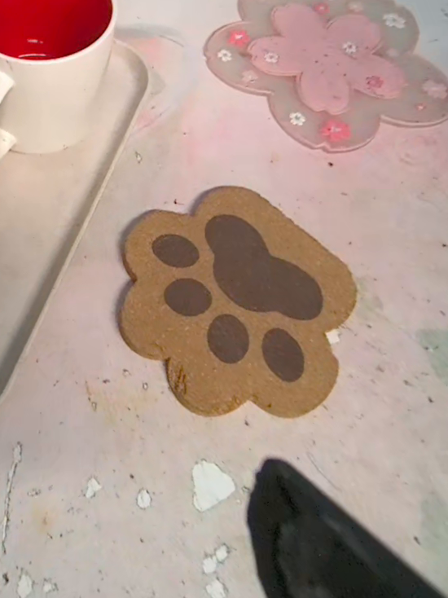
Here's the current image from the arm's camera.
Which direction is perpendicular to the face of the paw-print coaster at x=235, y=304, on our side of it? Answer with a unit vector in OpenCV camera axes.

x=0.31, y=-0.36, z=-0.88

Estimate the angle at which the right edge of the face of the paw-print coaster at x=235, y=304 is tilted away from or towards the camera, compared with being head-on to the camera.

Away by 20°

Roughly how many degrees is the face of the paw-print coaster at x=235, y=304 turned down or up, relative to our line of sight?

Up by 22°

